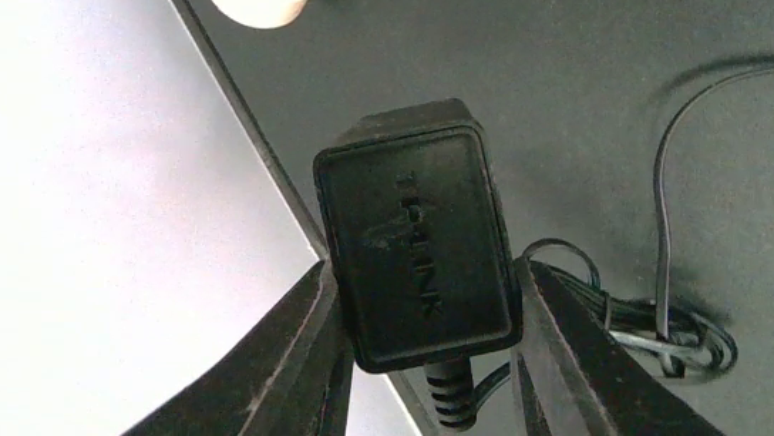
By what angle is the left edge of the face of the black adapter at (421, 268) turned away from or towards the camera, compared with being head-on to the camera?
Away by 2°
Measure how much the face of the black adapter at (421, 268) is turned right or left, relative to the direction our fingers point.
0°
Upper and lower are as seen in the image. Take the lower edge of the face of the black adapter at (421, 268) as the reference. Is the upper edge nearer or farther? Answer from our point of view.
Nearer
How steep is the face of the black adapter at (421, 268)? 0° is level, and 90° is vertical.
37°
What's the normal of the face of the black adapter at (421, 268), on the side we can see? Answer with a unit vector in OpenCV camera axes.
(-0.09, 0.18, -0.98)
